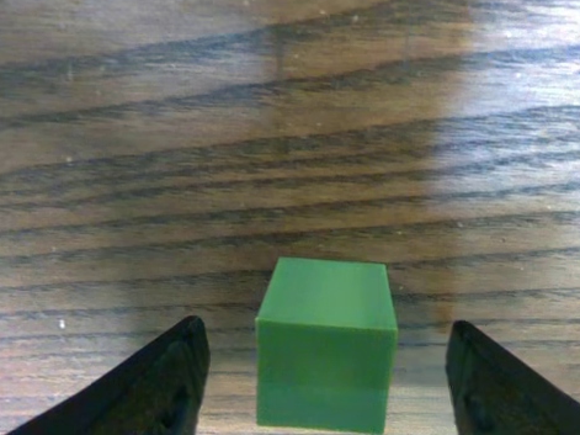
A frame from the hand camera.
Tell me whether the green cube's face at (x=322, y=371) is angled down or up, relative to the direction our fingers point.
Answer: Up.
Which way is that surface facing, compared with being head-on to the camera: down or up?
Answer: Down.
